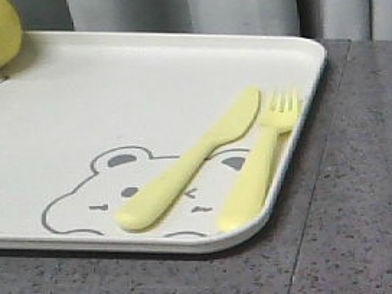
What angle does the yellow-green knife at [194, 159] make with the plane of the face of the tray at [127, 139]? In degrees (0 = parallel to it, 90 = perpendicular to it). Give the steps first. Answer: Ends: right [262, 93]; left [123, 228]
Axis, left to right (right, down, forward): (0.47, -0.47, 0.75)
Other normal: (-0.18, -0.86, -0.48)
Result: 2°.
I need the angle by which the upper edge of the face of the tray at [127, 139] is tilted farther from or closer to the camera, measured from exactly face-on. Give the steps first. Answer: Normal (right, down, forward): (-0.18, -0.86, -0.48)
Result: Farther by 62°.
